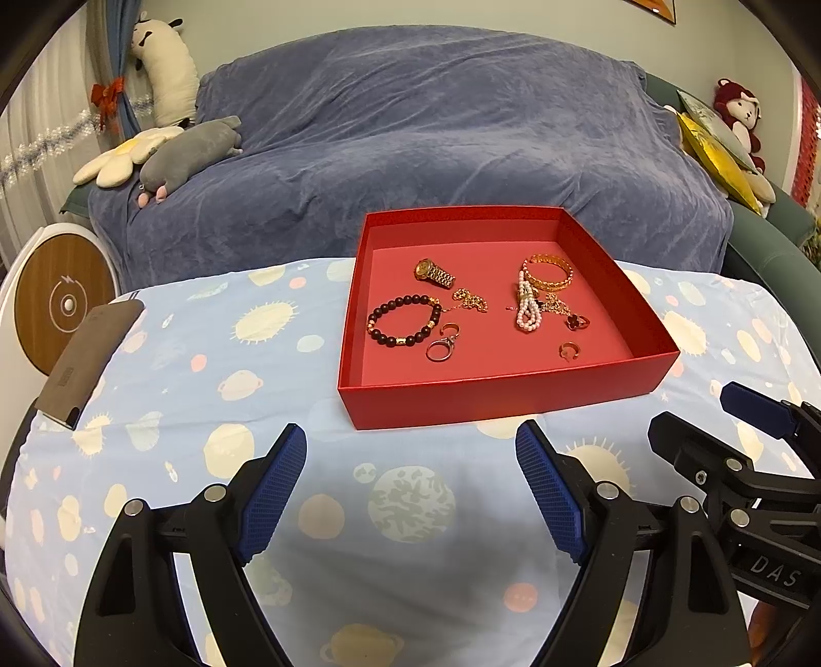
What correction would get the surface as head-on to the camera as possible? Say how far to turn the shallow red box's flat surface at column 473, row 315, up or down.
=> turn it down by 47 degrees
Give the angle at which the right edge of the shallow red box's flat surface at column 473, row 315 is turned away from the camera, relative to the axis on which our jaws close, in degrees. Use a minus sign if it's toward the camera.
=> -5
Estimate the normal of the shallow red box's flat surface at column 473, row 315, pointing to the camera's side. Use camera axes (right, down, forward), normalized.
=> (-0.07, -0.69, -0.72)
